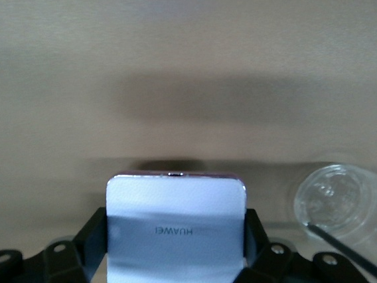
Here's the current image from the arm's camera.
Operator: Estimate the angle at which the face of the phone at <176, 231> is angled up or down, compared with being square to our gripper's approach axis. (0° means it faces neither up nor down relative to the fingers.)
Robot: Up by 6 degrees
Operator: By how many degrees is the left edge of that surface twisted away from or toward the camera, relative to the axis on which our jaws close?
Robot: Away by 1 degree
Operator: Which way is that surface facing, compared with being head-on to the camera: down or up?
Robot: Down
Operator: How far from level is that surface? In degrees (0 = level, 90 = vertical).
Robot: 15 degrees
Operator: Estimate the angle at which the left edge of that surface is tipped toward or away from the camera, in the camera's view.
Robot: Away by 5 degrees
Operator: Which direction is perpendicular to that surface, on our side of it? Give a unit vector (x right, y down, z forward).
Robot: (-0.05, 0.08, -1.00)
